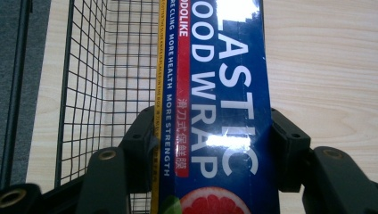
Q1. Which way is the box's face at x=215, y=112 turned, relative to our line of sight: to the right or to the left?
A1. to the right

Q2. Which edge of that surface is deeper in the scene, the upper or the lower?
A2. the upper edge

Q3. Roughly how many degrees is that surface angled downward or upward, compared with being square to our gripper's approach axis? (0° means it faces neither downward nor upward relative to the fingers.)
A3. upward by 32 degrees

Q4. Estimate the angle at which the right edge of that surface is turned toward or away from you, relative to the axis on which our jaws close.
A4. away from me by 6 degrees

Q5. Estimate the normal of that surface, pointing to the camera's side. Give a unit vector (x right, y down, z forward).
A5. (0.11, -0.24, -0.96)

